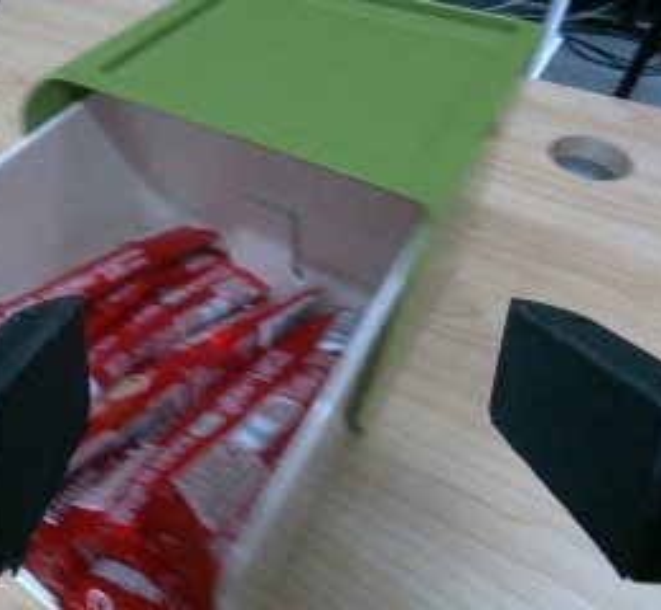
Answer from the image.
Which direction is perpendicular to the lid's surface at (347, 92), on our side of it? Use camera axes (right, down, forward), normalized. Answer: (0.10, -0.67, -0.74)
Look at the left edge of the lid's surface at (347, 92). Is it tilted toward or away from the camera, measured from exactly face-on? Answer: Toward.
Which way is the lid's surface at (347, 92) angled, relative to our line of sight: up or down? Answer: Up.
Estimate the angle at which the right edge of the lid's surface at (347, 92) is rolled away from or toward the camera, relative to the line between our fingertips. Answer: 2 deg toward.
